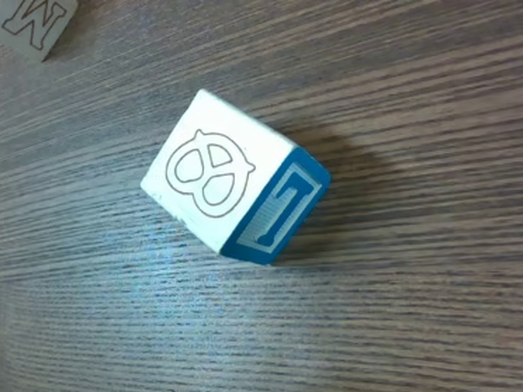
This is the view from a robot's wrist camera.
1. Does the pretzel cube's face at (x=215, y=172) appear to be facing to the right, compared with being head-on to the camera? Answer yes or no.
No
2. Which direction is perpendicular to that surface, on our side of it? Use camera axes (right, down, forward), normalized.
[-0.39, -0.22, -0.89]
